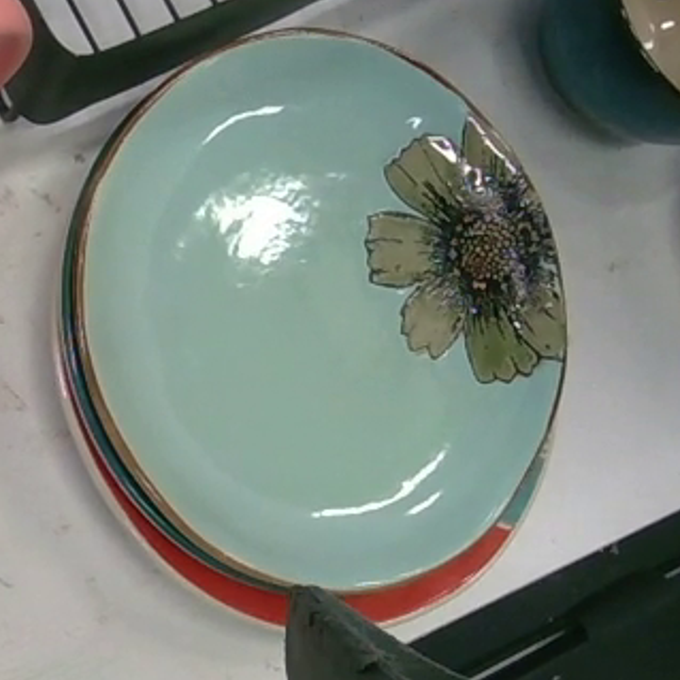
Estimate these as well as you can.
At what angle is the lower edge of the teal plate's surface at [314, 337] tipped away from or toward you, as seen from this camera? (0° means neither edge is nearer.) toward by 8°
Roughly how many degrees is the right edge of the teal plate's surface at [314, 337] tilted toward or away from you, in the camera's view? away by 25°
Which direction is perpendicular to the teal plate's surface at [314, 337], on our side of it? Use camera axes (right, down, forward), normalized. x=0.44, y=-0.12, z=-0.89
